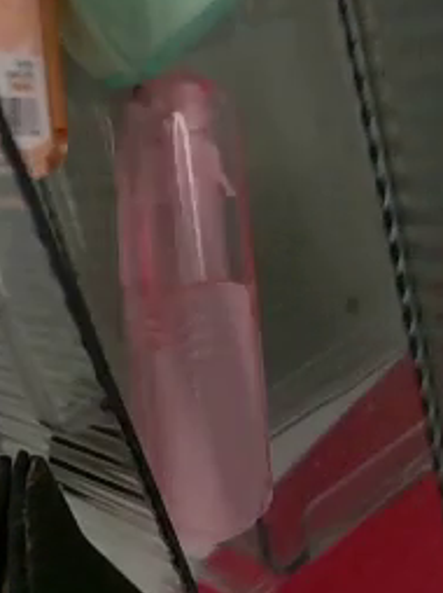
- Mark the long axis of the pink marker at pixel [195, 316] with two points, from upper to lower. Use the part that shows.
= [170, 75] and [219, 553]
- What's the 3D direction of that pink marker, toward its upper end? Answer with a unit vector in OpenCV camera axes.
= (-0.10, -0.99, -0.12)
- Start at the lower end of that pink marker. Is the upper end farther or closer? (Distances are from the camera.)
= Closer.
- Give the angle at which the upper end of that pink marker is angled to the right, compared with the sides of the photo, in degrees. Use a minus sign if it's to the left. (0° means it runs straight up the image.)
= -6
